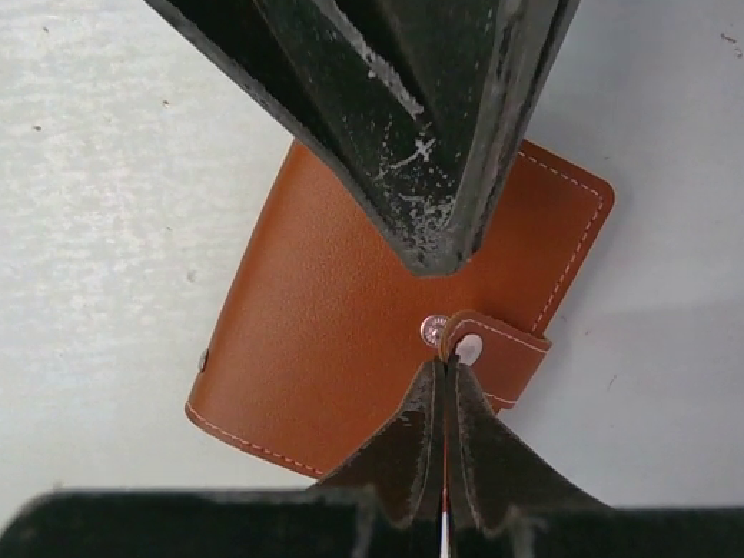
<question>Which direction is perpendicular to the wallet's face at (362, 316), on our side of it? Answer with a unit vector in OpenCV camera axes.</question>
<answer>[-0.03, 0.21, -0.98]</answer>
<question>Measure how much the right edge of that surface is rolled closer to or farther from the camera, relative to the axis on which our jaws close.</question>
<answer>farther by 5°</answer>
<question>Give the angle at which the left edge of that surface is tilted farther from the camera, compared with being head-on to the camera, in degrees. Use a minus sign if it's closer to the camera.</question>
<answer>3</answer>
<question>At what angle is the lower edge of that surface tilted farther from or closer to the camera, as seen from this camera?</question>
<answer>farther by 16°</answer>
